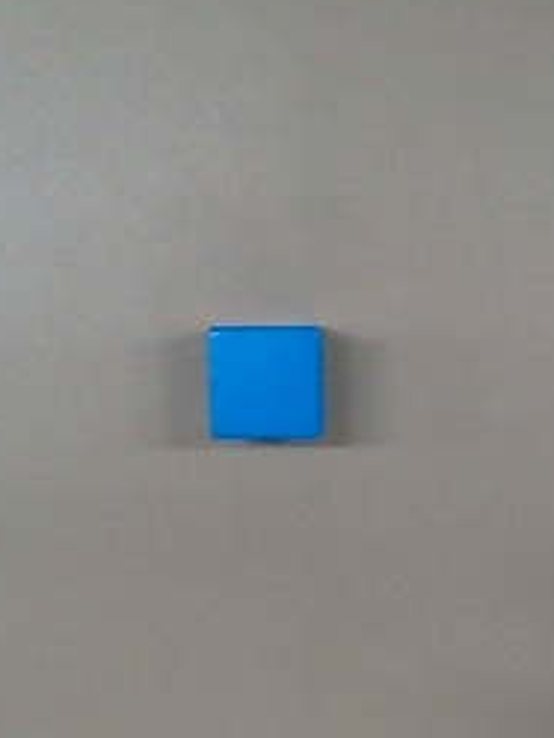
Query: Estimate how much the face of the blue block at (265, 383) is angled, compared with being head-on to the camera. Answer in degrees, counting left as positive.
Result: 4
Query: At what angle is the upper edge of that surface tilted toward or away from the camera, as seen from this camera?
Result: 2° toward the camera
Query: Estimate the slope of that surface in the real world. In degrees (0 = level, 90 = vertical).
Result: 2°
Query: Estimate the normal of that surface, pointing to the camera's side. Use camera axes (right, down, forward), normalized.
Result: (-0.05, 0.02, -1.00)
